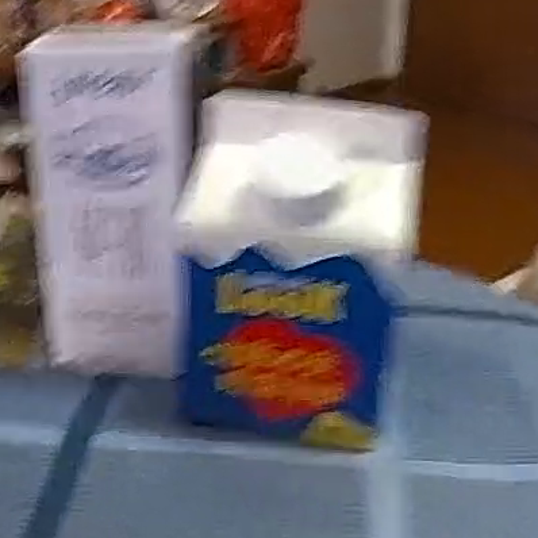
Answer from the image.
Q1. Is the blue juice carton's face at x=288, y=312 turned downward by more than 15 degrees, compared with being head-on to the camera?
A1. Yes.

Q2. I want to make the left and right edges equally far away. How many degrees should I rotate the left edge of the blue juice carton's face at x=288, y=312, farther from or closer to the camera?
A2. Turn it closer to the camera by 7 degrees.

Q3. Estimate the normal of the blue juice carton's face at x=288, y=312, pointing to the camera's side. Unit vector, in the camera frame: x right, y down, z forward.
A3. (-0.14, 0.35, -0.93)

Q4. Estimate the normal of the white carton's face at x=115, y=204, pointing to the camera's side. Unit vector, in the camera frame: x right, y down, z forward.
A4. (-0.10, 0.40, -0.91)

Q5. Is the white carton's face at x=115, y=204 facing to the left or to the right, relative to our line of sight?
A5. Left.

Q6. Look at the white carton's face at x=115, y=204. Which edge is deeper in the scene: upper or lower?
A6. Lower.

